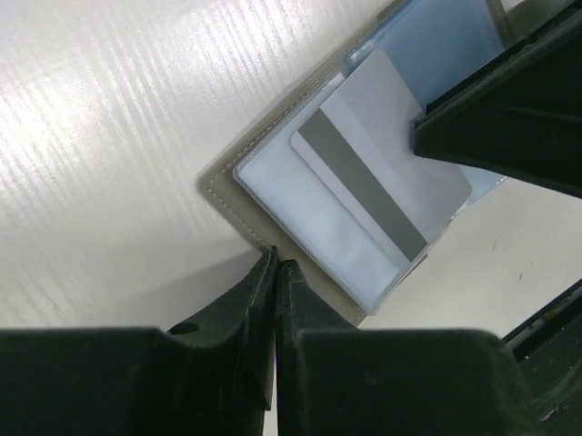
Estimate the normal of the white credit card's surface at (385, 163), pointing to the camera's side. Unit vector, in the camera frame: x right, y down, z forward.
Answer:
(0.34, 0.17, -0.93)
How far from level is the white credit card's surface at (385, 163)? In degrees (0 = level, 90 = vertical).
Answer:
3 degrees
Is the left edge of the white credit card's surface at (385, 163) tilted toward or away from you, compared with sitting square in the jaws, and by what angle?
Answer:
toward by 20 degrees
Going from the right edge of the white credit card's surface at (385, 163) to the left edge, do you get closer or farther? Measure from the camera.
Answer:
closer
